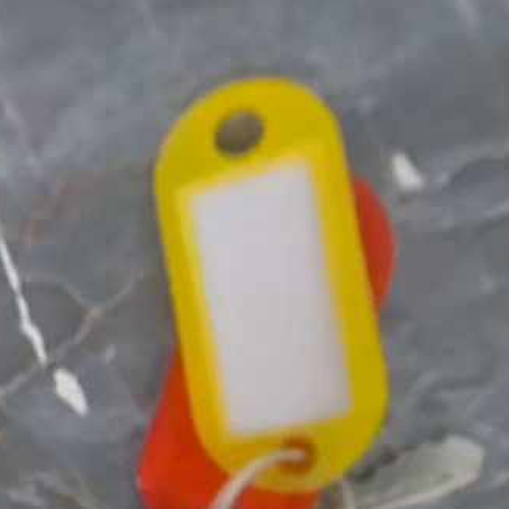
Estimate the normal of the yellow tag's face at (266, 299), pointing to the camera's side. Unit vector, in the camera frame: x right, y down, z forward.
x=-0.02, y=-0.28, z=-0.96

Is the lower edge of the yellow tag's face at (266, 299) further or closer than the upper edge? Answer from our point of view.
Closer

